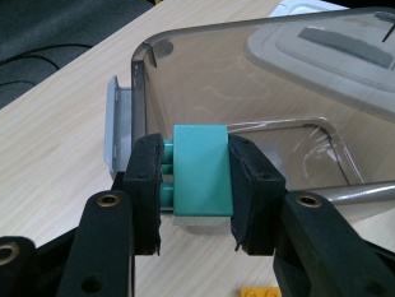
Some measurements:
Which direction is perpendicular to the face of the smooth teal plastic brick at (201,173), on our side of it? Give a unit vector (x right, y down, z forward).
(0.07, -0.45, -0.89)
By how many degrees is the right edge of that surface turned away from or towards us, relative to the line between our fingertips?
Towards by 1 degree.
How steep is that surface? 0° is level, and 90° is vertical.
6 degrees.
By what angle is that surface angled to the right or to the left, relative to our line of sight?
Right by 5 degrees.
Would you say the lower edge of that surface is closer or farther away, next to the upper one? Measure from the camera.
Closer.
